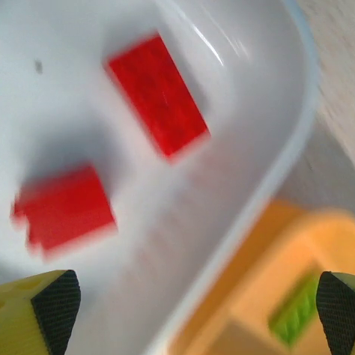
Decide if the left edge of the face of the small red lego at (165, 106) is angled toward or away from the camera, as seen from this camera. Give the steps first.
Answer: Normal (right, down, forward): [0.30, 0.21, -0.93]
Result: toward
